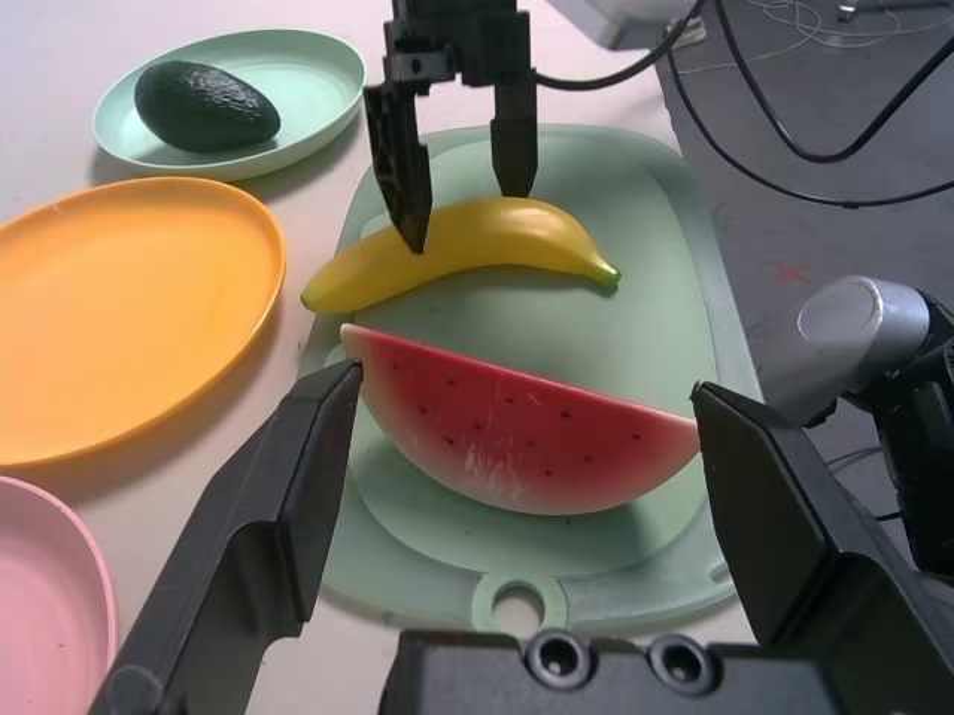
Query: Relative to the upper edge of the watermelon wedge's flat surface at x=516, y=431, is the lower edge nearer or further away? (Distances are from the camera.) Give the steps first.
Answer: Normal (right, down, forward): (-0.31, 0.48, -0.82)
Result: Further away
